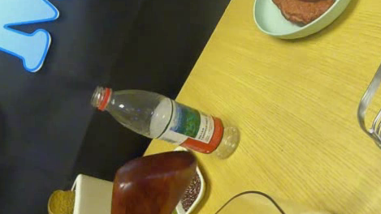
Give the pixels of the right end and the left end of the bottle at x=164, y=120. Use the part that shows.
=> x=237, y=145 and x=92, y=94
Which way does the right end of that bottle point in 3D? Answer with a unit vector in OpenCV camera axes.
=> [0.88, 0.38, 0.28]
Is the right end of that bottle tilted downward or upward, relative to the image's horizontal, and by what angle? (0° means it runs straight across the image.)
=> down by 19 degrees
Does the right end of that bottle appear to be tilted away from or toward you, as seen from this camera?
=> away
